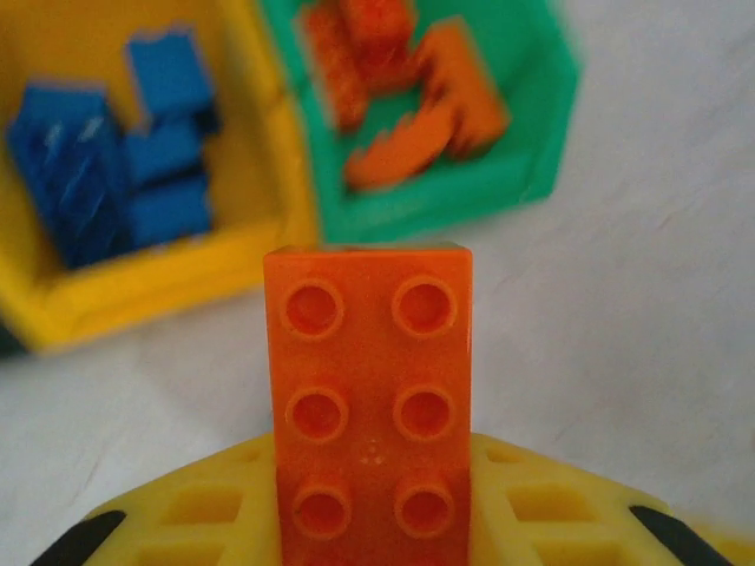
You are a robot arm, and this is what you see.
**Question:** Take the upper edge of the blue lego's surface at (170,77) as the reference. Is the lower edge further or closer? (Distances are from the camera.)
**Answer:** Closer

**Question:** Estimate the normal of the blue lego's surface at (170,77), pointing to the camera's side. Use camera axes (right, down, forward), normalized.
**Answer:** (0.17, -0.18, -0.97)

